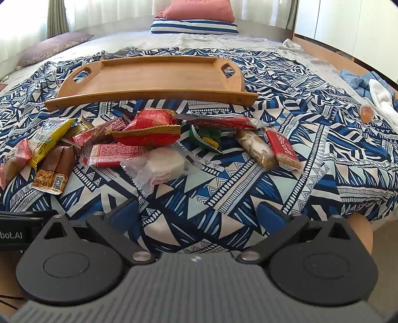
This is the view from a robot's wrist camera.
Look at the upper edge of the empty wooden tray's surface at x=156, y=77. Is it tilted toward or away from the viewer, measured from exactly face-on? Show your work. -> Normal (right, down, forward): x=0.07, y=-0.70, z=-0.71
Result: Away from the viewer.
